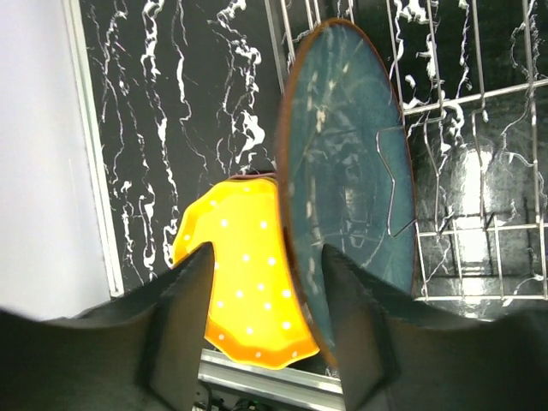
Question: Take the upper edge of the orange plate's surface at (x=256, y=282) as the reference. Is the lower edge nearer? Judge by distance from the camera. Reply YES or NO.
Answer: NO

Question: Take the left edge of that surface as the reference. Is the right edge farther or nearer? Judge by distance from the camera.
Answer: Nearer

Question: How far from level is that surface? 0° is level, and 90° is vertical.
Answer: 5 degrees

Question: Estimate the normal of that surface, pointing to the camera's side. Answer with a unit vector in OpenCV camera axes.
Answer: (-0.40, 0.12, -0.91)

